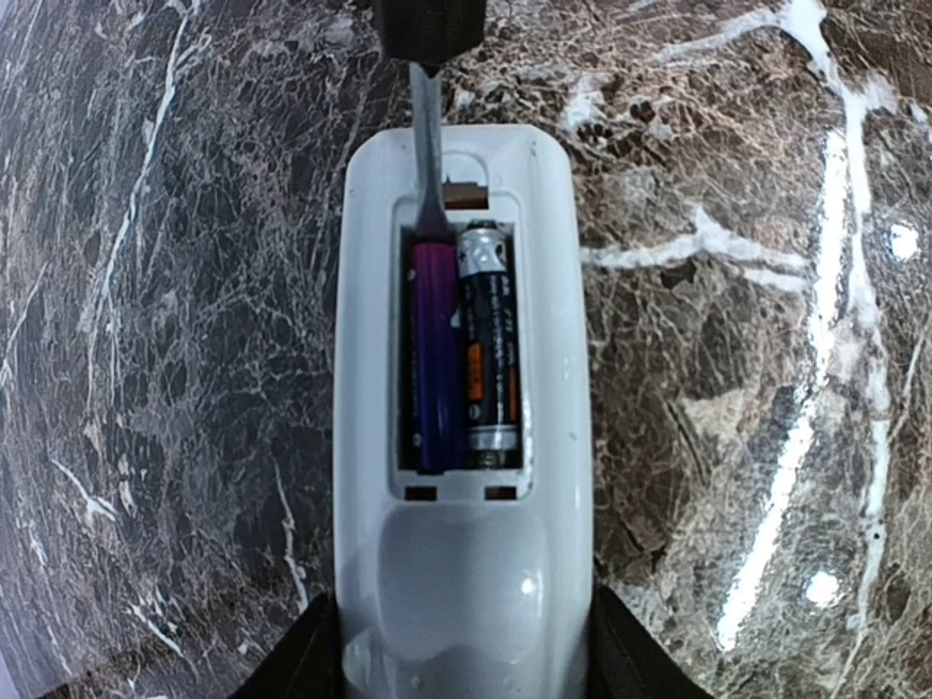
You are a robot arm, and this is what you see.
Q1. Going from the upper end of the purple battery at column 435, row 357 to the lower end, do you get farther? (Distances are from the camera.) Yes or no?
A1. No.

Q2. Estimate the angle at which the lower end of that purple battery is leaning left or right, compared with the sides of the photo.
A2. 2 degrees right.

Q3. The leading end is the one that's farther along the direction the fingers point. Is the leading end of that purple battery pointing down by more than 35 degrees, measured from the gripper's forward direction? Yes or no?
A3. No.

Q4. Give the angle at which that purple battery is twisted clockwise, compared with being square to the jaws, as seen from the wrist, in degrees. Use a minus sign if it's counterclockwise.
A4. -2

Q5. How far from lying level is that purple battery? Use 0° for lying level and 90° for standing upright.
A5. 12 degrees.

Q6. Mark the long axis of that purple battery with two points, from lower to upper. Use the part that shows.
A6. column 440, row 472 and column 431, row 242

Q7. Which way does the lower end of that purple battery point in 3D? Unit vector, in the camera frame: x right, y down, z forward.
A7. [0.05, 0.98, -0.18]

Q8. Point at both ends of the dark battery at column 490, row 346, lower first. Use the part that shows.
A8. column 498, row 469 and column 481, row 224

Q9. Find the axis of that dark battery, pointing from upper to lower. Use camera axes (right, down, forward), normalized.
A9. [0.06, 0.98, -0.18]

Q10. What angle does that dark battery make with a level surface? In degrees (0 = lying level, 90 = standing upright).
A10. 12 degrees.

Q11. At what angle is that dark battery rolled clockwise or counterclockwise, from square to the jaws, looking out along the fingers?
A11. 3 degrees counterclockwise.

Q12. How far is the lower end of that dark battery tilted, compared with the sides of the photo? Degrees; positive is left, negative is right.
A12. -4

